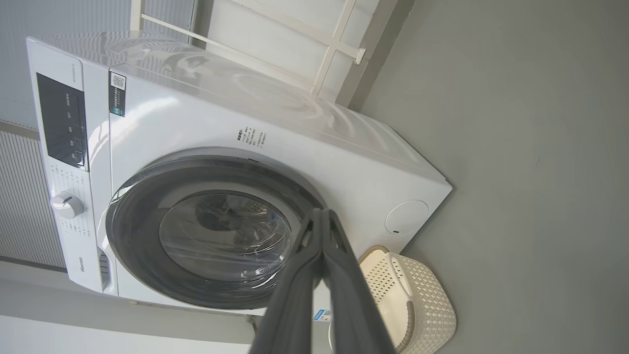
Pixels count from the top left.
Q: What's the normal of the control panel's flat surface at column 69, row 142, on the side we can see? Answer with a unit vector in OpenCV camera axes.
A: [0.04, 0.49, -0.87]
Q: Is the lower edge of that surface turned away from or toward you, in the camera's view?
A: Away.
